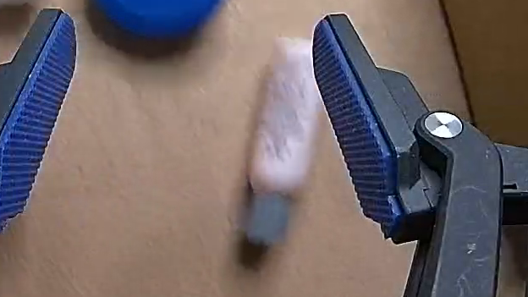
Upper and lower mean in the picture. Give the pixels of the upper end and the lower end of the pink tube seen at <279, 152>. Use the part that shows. <299, 37> and <254, 265>
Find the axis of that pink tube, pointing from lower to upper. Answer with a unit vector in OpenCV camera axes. (0.17, -0.98, -0.04)
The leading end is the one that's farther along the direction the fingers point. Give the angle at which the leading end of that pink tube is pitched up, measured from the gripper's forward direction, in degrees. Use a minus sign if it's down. 50
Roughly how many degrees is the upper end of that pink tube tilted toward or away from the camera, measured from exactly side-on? toward by 3°
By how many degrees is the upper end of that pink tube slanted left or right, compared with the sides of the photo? right by 11°
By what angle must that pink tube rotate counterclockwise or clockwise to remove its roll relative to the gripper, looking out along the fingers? turn it counterclockwise by 15°
